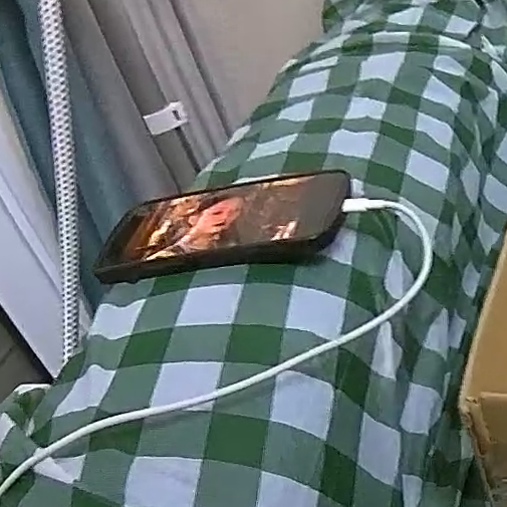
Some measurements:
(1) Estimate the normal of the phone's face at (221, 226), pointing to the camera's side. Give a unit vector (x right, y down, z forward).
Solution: [-0.32, -0.80, -0.51]
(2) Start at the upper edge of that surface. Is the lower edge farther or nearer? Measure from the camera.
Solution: Nearer.
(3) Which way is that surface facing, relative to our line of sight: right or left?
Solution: Left.
